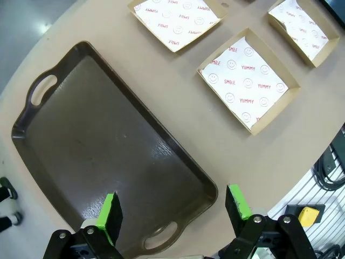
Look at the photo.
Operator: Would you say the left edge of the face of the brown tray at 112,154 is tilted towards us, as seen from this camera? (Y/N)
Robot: N
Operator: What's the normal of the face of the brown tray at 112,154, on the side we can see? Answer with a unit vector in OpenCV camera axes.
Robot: x=-0.07, y=0.00, z=-1.00
